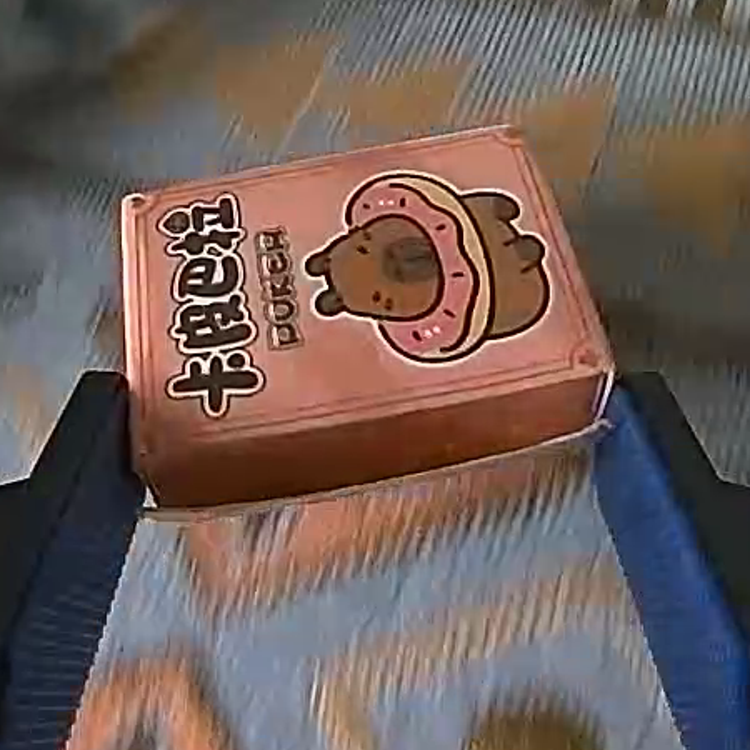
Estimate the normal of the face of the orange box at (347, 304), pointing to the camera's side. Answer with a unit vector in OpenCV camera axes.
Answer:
[-0.07, -0.48, -0.87]
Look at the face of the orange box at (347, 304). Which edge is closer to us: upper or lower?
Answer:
The lower edge.
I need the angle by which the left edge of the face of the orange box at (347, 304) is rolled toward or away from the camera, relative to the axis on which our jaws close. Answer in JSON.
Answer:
{"direction": "away", "degrees": 5}
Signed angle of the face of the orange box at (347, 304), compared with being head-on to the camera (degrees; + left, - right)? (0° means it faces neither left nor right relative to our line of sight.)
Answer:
6
